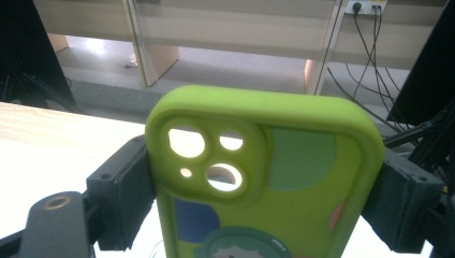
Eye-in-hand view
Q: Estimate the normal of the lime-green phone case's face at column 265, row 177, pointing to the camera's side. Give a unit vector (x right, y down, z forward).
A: [-0.13, 0.38, -0.92]
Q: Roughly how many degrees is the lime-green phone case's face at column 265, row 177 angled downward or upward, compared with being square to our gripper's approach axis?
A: Down by 4°
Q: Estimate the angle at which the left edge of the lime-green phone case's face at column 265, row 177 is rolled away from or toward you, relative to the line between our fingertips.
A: Away by 8°
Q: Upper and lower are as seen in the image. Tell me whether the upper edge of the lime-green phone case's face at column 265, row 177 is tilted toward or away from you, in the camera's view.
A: Toward
